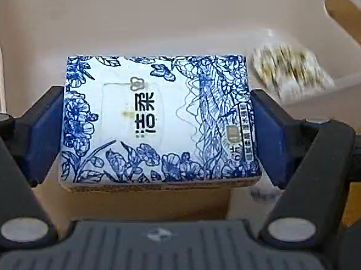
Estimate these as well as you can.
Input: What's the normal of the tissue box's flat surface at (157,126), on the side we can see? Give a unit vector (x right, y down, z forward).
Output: (0.07, -0.28, -0.96)
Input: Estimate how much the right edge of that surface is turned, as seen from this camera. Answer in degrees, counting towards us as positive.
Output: -1
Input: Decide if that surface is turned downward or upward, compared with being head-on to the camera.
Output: upward
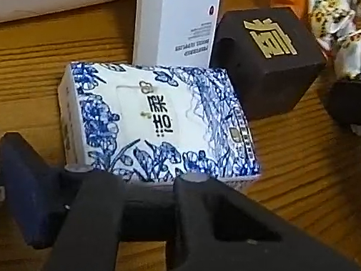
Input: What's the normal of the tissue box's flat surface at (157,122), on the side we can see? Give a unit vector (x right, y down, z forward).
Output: (0.41, -0.51, -0.75)
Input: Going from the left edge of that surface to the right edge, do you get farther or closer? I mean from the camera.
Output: farther
